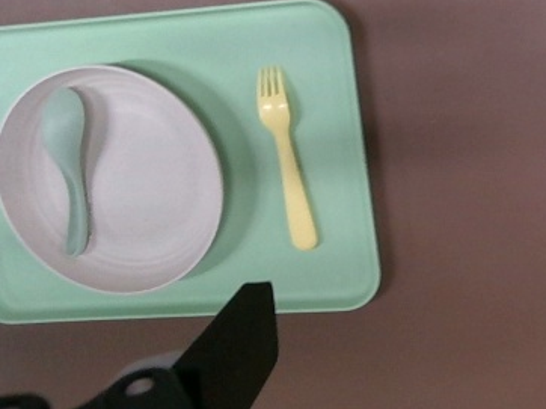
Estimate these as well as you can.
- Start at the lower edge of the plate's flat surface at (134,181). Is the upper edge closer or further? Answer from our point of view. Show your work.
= Normal (right, down, forward): x=-0.33, y=0.37, z=-0.87
Result: closer
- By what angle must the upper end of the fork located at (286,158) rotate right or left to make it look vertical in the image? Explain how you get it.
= Ends: upper (265,67); lower (307,250)
Result: turn it 13° right
